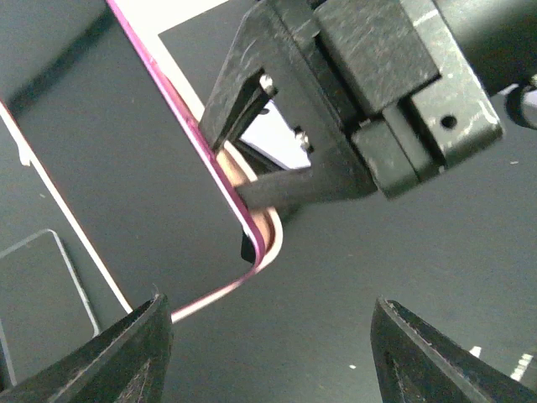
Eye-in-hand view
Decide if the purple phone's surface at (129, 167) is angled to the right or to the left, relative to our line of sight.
Left
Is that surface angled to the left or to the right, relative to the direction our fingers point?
Left
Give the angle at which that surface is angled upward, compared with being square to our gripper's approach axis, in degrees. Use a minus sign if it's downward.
19
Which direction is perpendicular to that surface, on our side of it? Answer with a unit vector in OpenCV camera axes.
x=-0.24, y=0.11, z=-0.96
